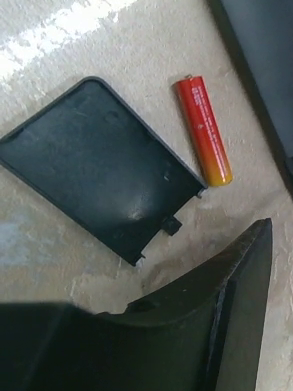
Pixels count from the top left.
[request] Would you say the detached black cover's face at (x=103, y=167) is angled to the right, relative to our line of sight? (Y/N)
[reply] Y
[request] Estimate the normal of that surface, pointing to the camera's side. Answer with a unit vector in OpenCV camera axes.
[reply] [0.28, 0.12, -0.95]
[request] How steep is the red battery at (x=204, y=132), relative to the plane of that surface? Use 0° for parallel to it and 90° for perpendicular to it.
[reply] 0 deg.
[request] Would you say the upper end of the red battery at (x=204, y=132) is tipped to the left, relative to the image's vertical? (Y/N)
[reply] Y
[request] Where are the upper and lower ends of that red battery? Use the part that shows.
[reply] (x=188, y=76) and (x=220, y=186)
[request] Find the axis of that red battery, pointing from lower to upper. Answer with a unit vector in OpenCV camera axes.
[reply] [-0.31, -0.93, -0.20]
